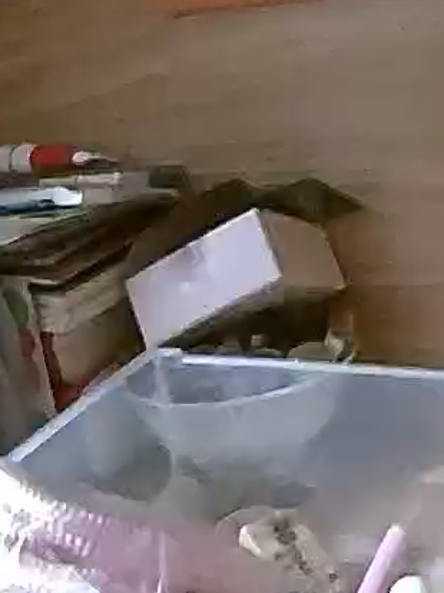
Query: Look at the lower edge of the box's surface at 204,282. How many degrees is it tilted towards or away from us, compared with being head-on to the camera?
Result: towards us by 1°
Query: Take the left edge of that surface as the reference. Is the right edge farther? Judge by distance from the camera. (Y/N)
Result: N
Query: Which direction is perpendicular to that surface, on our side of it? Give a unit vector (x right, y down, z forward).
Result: (-0.49, 0.00, -0.87)
